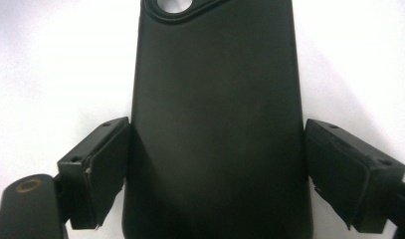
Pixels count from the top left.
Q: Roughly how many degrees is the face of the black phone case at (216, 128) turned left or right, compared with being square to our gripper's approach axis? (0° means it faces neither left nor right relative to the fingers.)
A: left by 4 degrees
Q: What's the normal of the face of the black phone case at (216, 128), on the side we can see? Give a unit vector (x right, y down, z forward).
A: (-0.01, -0.14, -0.99)
